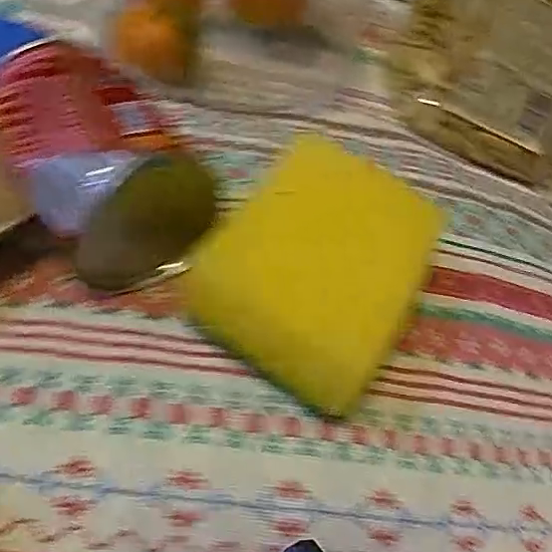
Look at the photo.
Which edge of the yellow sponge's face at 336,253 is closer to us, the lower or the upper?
lower
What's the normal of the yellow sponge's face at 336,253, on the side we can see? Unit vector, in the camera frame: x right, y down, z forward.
x=0.25, y=-0.58, z=-0.77
